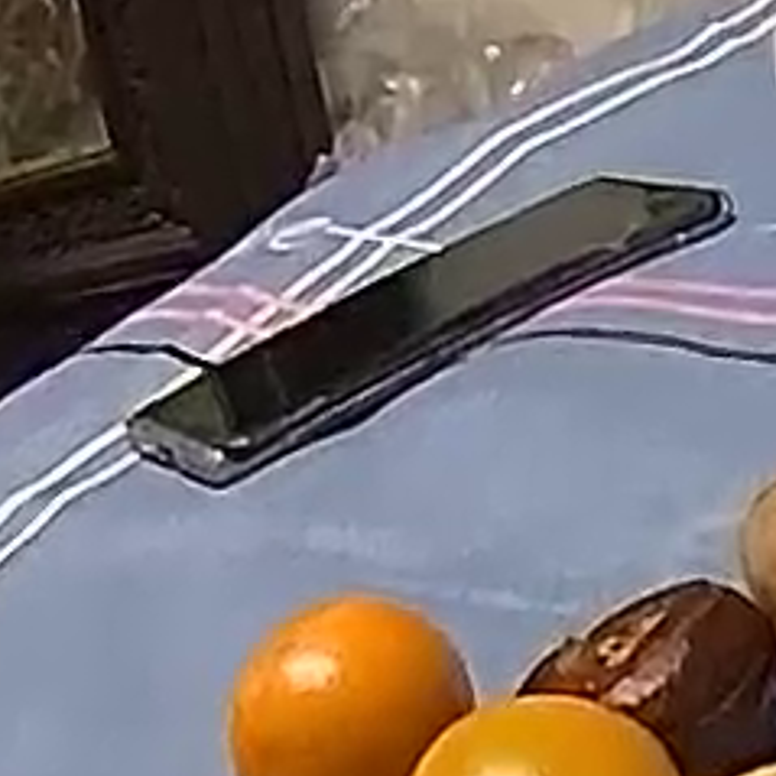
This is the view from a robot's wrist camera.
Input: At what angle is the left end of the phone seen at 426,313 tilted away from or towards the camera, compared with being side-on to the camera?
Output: 20 deg towards
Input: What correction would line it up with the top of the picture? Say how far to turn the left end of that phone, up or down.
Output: turn it 27 deg up
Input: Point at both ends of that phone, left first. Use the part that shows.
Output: 145,469 and 716,175
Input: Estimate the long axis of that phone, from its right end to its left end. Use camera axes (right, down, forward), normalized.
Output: (-0.85, 0.42, -0.31)
